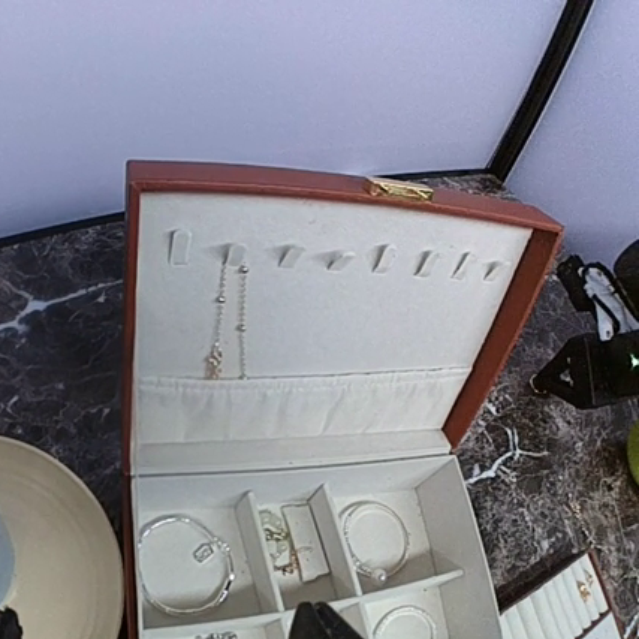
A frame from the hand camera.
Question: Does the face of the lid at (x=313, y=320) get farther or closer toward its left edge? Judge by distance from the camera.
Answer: Closer

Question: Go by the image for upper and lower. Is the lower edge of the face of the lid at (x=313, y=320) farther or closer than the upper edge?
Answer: Farther

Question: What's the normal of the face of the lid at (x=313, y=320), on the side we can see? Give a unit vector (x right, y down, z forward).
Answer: [0.33, 0.57, -0.76]

